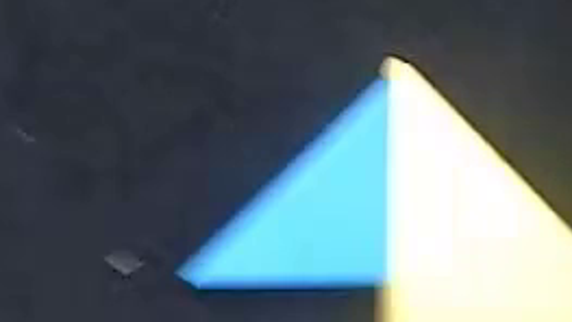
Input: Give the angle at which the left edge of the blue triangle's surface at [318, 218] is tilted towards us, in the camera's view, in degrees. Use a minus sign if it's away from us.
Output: 5
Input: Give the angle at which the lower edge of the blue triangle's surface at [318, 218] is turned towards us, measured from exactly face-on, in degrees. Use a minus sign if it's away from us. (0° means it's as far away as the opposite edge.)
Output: 5
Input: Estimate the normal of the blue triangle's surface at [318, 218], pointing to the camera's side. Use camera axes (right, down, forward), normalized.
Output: [0.06, -0.15, -0.99]
